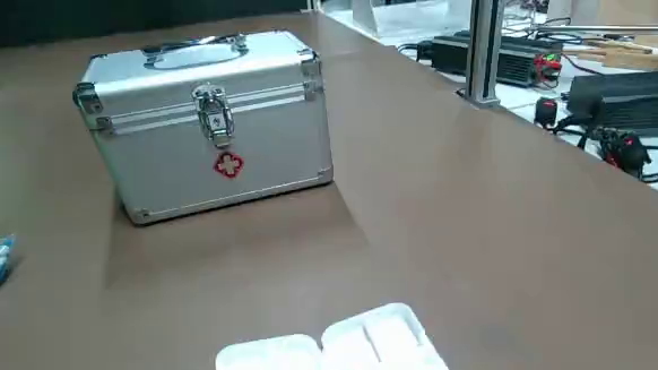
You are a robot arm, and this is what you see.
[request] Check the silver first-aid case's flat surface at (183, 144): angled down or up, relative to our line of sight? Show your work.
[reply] Normal (right, down, forward): x=0.28, y=0.42, z=-0.86
Result: Down.
